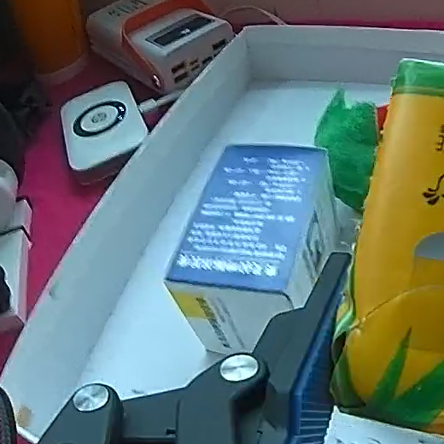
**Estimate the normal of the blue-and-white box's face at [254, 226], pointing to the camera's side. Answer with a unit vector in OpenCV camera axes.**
x=-0.26, y=-0.68, z=-0.68

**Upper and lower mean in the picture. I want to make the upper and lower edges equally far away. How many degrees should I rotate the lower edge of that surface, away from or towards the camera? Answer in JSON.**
{"turn": "away", "degrees": 44}

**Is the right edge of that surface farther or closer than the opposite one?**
closer

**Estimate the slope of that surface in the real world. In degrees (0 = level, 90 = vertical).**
1 degree

